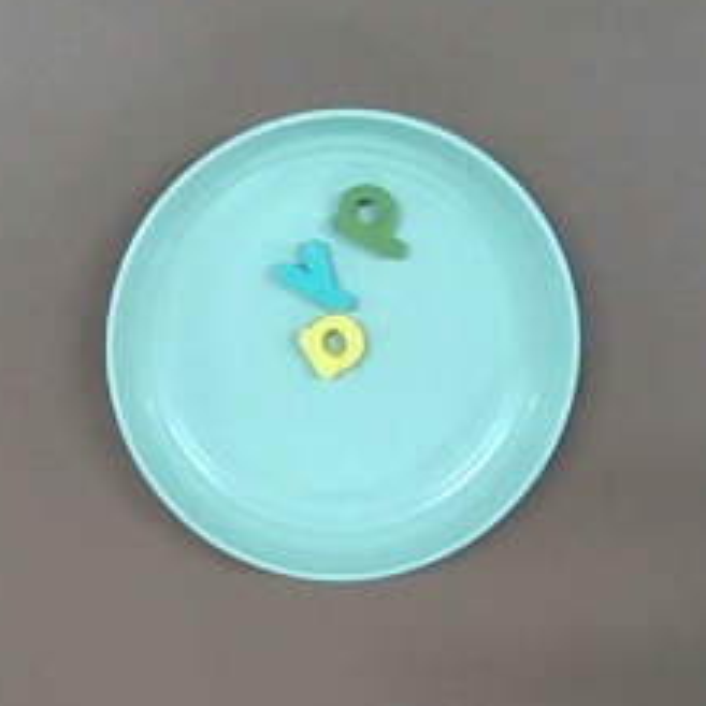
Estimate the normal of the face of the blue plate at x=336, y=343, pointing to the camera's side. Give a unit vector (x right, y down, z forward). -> x=0.04, y=0.15, z=-0.99
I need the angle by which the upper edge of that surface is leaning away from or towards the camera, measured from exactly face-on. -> 8 degrees towards the camera
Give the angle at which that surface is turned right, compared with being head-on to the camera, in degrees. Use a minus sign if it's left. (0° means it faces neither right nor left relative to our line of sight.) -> 2
